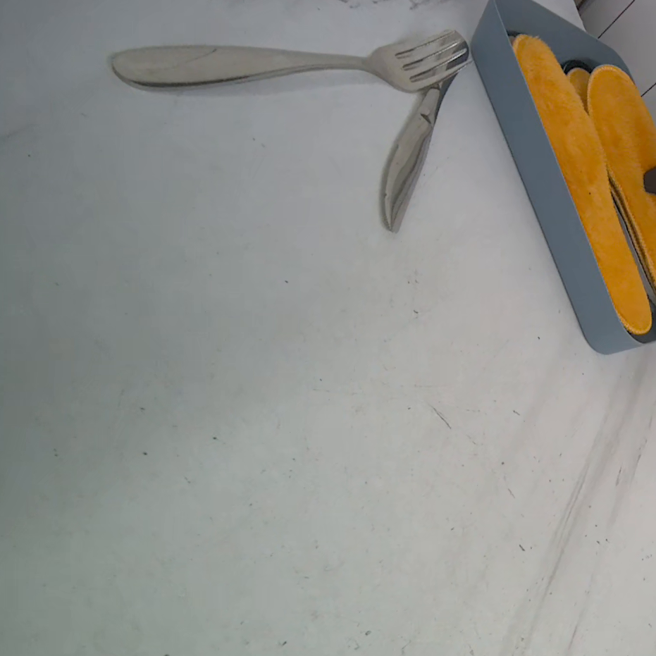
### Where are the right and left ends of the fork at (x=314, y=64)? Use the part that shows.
(x=470, y=63) and (x=110, y=64)

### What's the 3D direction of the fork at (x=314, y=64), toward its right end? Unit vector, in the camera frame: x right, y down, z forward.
x=0.76, y=-0.43, z=0.49

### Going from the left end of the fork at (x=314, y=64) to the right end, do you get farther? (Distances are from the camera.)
Yes

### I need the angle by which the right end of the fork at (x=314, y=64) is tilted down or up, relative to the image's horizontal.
0 deg

